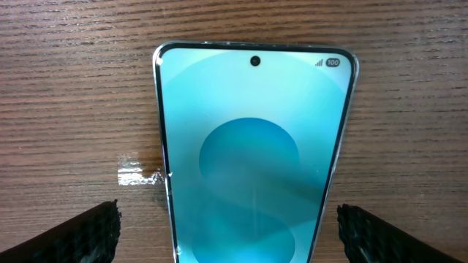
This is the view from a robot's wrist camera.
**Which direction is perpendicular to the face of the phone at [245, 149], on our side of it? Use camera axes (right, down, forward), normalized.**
x=-0.01, y=0.39, z=-0.92

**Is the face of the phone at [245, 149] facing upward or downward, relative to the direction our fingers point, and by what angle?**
up by 3 degrees

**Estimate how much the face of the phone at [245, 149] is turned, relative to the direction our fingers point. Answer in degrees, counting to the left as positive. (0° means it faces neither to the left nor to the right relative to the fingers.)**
0

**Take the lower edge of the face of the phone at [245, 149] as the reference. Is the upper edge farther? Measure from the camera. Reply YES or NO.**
NO

